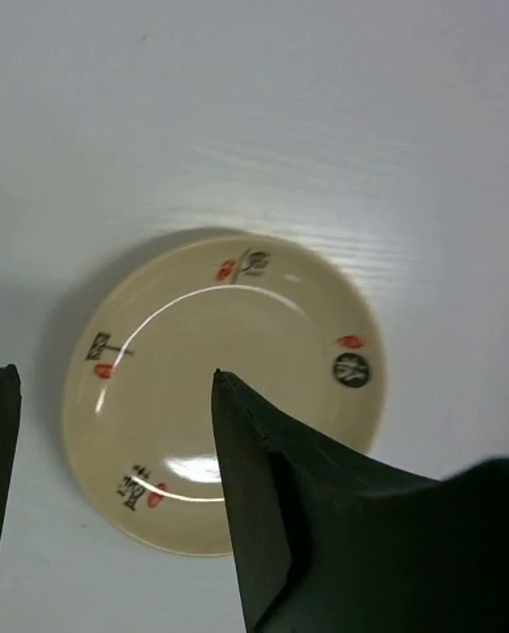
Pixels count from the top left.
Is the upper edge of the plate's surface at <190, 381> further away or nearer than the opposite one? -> nearer
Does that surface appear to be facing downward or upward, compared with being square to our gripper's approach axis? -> up
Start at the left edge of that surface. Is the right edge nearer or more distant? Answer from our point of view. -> more distant
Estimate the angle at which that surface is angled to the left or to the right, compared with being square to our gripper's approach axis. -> 14° right
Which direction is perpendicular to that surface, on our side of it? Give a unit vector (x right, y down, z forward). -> [0.40, 0.21, -0.89]
